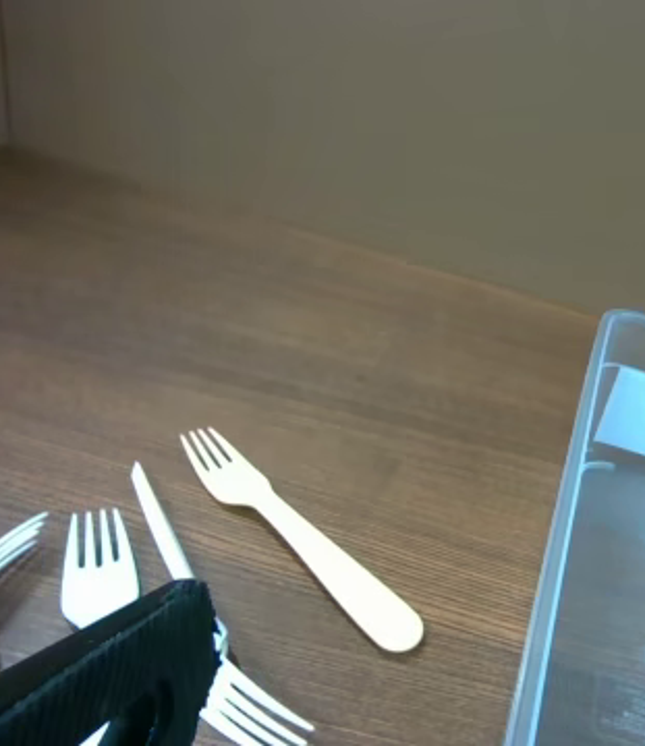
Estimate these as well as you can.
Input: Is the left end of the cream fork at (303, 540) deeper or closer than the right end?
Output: Deeper
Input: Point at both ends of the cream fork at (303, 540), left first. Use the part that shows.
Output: (186, 431) and (417, 644)
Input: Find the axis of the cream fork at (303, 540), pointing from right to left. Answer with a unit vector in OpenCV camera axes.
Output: x=-0.61, y=-0.47, z=0.64
